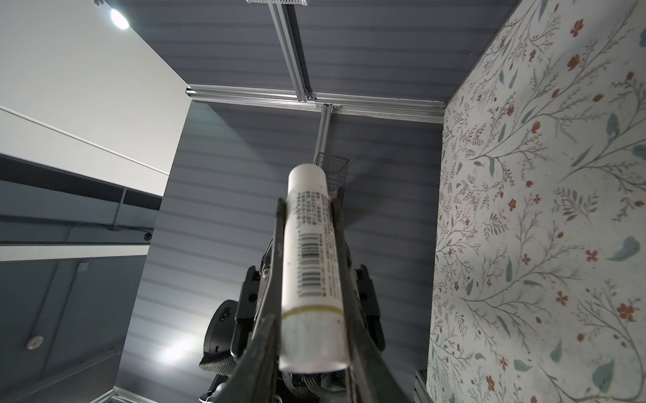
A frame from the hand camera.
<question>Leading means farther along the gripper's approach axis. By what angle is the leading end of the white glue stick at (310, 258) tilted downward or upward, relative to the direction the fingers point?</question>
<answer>26° up</answer>
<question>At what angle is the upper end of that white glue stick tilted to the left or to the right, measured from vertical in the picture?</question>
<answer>2° left</answer>
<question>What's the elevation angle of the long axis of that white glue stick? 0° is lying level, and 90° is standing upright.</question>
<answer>15°</answer>
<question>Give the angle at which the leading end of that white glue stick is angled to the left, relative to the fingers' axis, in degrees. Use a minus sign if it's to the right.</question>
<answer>2</answer>
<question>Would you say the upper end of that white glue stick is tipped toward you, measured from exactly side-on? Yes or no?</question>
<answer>no</answer>
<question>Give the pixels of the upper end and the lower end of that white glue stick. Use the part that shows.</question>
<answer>(307, 164) and (313, 373)</answer>
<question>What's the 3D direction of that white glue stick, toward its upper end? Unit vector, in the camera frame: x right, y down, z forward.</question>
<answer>x=-0.06, y=-0.81, z=0.58</answer>
